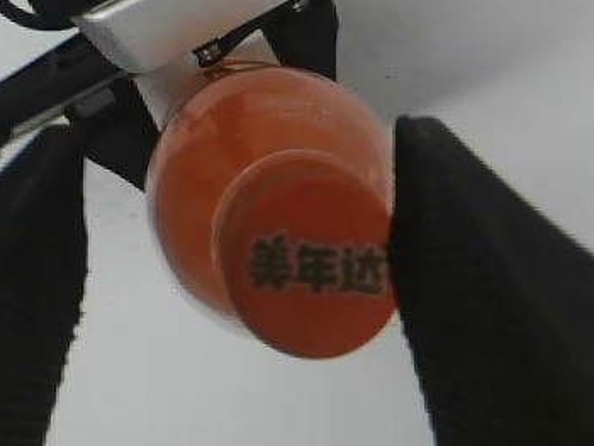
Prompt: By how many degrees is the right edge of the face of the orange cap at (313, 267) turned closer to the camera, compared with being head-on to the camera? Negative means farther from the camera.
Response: -5

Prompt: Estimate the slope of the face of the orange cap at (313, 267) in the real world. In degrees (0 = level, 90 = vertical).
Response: 4°

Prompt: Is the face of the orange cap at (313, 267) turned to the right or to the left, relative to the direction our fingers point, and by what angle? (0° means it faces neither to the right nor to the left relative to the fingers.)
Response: left by 1°

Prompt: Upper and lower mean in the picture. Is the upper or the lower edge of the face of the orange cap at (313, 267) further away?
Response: lower

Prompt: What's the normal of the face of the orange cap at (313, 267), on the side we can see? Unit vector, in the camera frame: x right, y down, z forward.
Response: (0.06, 0.11, -0.99)

